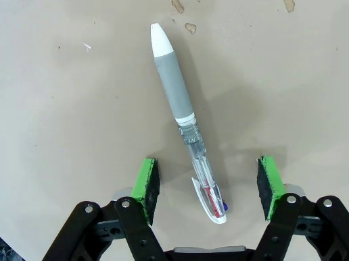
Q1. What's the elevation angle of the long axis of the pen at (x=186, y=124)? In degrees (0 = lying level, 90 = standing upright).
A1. 1 degree

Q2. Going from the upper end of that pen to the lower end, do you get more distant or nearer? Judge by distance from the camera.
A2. More distant

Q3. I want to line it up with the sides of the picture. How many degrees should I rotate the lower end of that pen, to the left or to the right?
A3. Turn it 18 degrees left

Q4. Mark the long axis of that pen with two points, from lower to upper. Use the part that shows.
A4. (x=220, y=224) and (x=154, y=23)

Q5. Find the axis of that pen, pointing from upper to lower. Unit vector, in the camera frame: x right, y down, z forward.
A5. x=0.30, y=0.84, z=0.45

